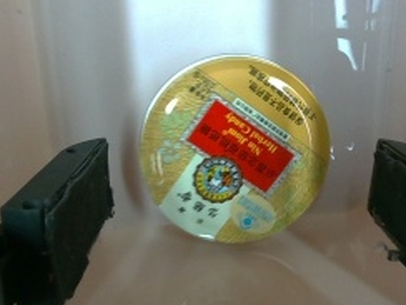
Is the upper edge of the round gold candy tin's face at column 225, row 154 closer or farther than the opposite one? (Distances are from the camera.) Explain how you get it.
Normal (right, down, forward): (0.05, 0.24, -0.97)
Result: closer

